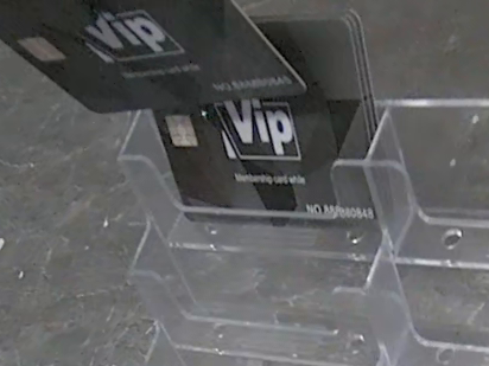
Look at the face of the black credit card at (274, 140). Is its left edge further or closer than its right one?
further

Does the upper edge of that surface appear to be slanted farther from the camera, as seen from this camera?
no

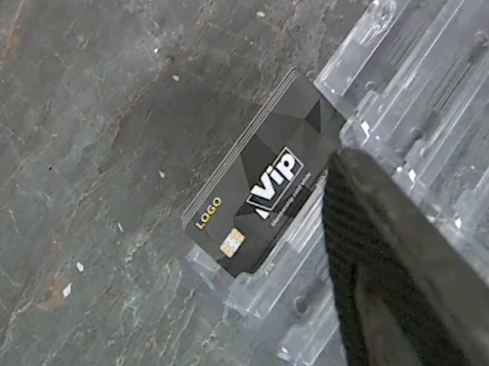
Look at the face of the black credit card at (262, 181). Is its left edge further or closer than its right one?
closer

